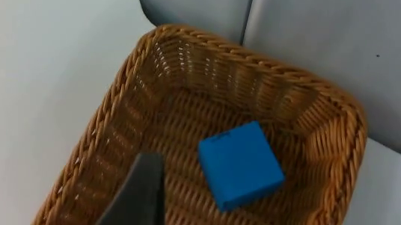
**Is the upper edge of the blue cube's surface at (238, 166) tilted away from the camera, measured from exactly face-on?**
yes

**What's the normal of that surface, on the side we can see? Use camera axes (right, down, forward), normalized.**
x=0.01, y=-0.35, z=-0.94

